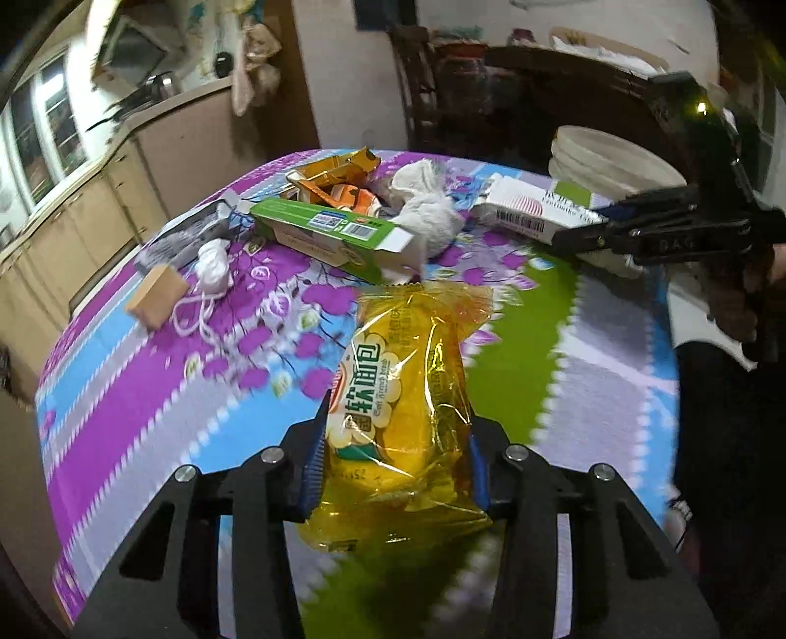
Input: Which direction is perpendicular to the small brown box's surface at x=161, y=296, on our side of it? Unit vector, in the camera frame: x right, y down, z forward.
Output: (0.91, -0.05, -0.41)
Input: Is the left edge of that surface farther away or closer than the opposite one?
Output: Closer.
